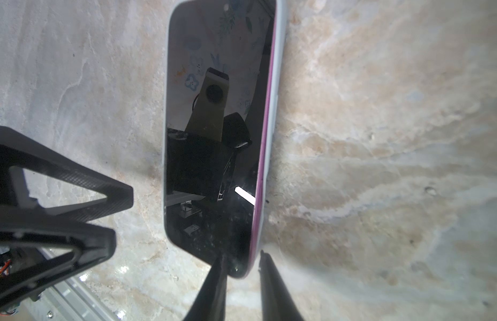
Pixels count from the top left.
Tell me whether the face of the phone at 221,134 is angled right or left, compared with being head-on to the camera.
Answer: left
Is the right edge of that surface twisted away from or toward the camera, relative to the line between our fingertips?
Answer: toward
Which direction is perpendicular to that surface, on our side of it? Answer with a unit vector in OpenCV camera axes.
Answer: [-0.29, 0.11, -0.95]
